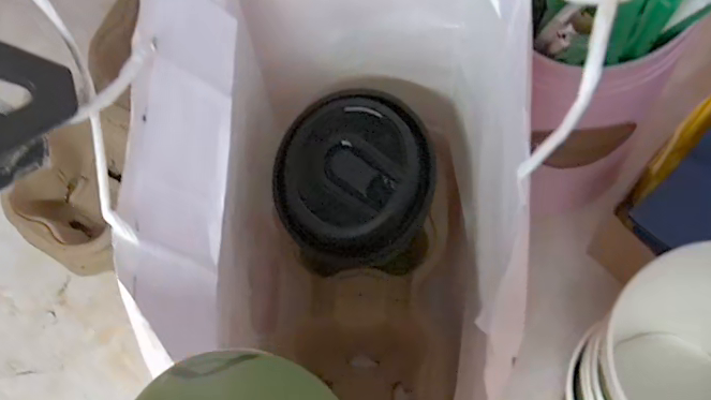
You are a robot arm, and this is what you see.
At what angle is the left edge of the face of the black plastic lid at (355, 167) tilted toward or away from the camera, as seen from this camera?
Away from the camera by 2 deg
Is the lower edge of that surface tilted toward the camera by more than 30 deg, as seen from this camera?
Nope
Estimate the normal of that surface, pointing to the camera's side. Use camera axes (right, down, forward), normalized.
x=-0.03, y=-0.28, z=-0.96
